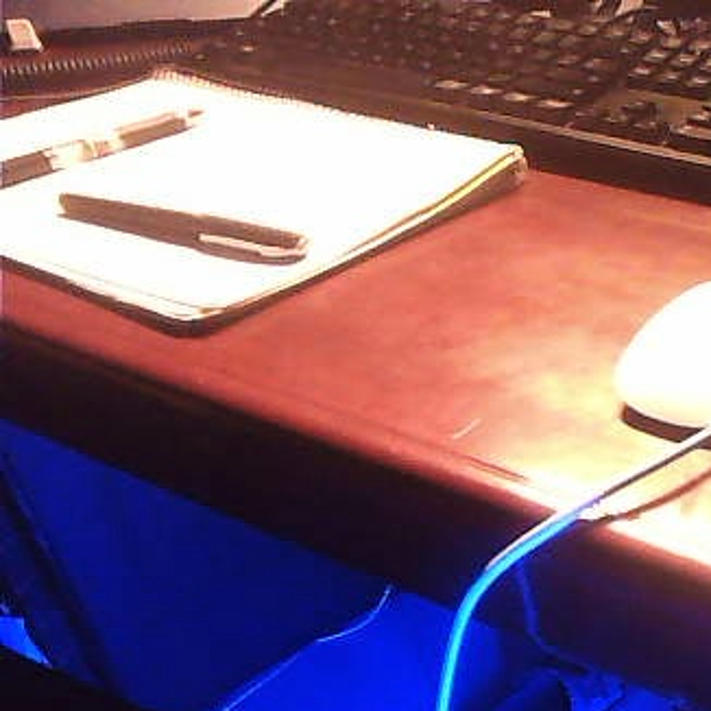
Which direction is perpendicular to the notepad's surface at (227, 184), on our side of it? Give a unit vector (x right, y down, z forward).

[-0.19, -0.86, -0.48]

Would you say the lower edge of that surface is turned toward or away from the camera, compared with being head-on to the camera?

Toward the camera.

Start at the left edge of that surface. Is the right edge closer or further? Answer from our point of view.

Closer.

